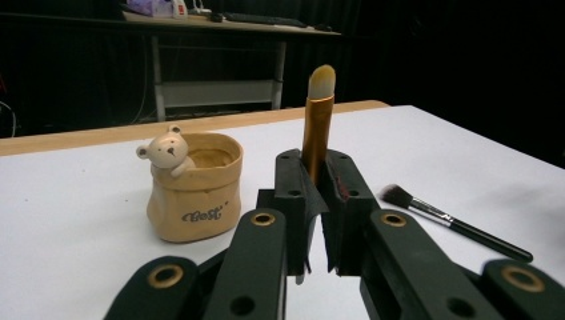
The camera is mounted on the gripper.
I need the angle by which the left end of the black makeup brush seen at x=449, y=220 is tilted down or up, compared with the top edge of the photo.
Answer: Up by 26 degrees.
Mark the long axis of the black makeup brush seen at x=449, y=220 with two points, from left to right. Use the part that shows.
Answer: x=385, y=189 and x=531, y=261
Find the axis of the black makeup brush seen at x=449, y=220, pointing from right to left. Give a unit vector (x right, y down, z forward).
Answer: (-0.78, -0.42, 0.47)
